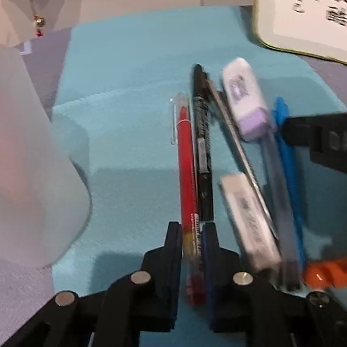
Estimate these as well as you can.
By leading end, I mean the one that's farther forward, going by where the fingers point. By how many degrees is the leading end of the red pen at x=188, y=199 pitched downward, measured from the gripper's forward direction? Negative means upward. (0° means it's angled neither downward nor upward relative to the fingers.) -41
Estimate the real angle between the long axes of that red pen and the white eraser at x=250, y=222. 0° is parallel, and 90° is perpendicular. 10 degrees
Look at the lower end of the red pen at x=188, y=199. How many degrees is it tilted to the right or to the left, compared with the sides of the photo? right by 4 degrees
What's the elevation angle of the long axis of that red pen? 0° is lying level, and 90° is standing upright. 0 degrees
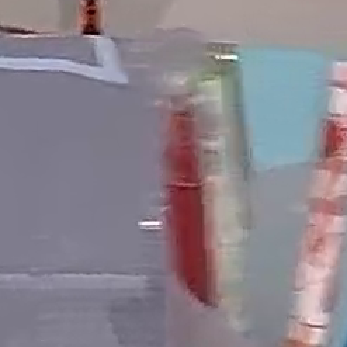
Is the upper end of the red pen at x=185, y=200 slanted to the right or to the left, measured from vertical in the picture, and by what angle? left by 4 degrees
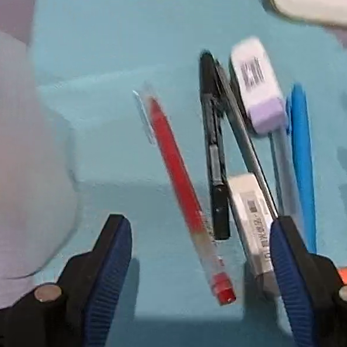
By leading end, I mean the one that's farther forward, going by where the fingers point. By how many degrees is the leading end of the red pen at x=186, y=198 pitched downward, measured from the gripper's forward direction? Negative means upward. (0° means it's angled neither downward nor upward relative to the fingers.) -38
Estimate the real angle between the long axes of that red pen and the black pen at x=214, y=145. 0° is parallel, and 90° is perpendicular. 16 degrees
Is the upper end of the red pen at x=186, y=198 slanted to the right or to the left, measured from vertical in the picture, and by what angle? left by 21 degrees
